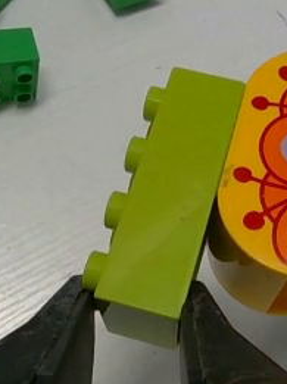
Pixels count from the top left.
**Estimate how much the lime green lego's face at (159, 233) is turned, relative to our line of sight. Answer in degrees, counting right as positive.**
-6

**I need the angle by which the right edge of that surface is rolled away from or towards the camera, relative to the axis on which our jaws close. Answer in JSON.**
{"direction": "towards", "degrees": 5}

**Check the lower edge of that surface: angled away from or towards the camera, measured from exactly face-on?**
Towards.

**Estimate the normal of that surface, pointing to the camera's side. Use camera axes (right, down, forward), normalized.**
(-0.12, -0.37, -0.92)

